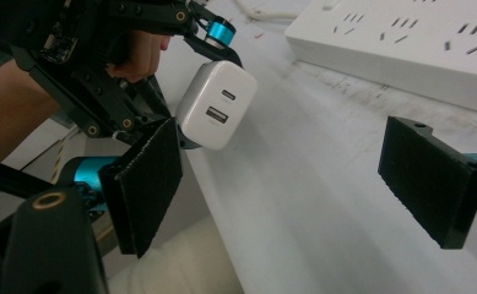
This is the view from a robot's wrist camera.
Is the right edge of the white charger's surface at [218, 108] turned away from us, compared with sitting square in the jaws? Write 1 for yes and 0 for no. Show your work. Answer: Normal (right, down, forward): (0.28, 0.26, -0.93)
Line between the fingertips: (1.00, 0.01, -0.07)
Result: 1
